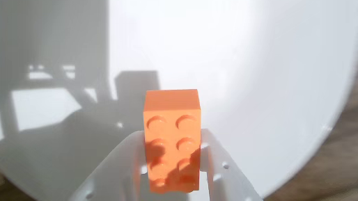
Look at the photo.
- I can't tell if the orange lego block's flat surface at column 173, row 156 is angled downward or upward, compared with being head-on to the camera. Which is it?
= down
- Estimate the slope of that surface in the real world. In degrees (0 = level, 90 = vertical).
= 12 degrees
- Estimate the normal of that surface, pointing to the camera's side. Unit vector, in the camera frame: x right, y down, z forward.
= x=0.02, y=0.43, z=-0.90
